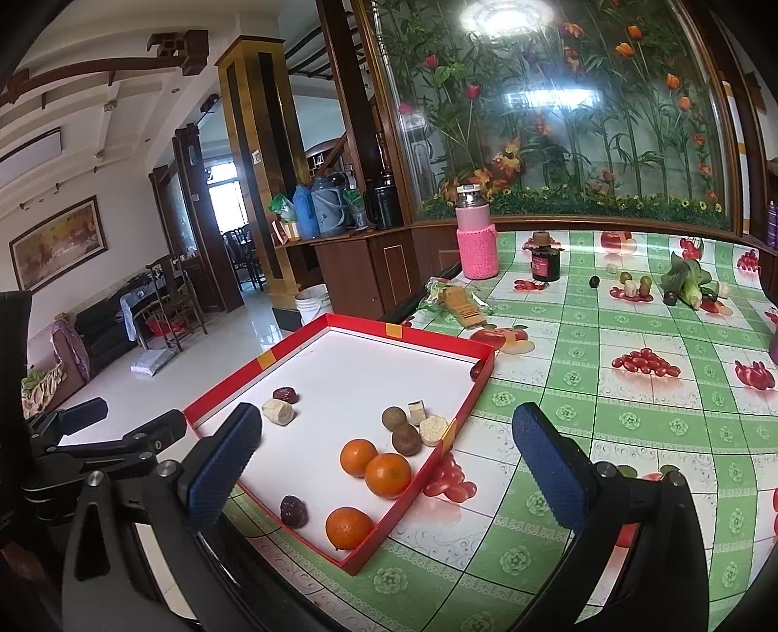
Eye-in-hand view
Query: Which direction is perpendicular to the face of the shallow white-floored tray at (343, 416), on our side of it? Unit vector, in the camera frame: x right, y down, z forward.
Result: (-0.15, -0.89, -0.44)
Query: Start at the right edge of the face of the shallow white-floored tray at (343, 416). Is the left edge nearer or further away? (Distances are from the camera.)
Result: further away
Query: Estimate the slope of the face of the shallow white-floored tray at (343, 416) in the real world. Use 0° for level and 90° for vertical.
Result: 1°
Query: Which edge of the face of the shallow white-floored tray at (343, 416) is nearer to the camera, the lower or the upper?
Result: lower
